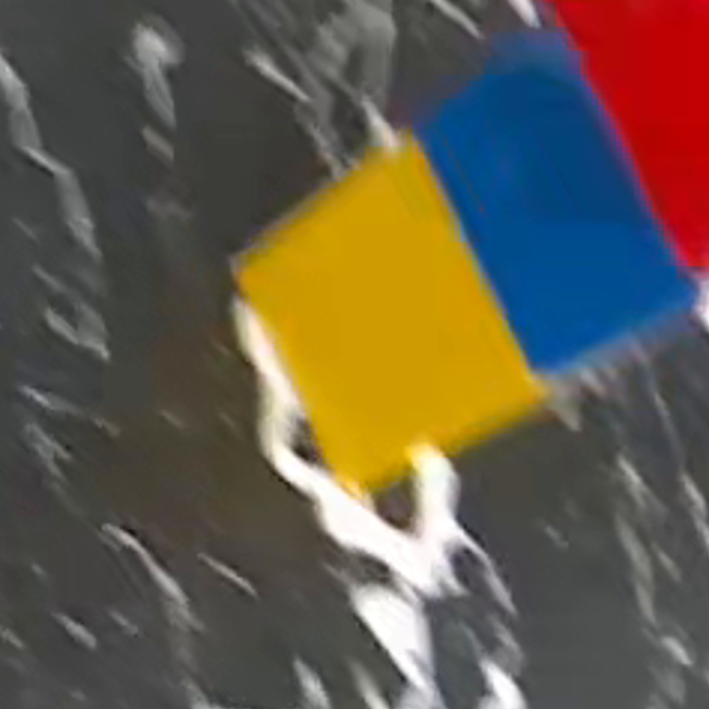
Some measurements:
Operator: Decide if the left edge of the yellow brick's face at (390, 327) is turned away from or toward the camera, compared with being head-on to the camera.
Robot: away
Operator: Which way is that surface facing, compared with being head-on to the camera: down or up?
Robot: down
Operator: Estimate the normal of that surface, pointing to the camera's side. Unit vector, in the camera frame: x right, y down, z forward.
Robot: [-0.68, 0.33, -0.65]
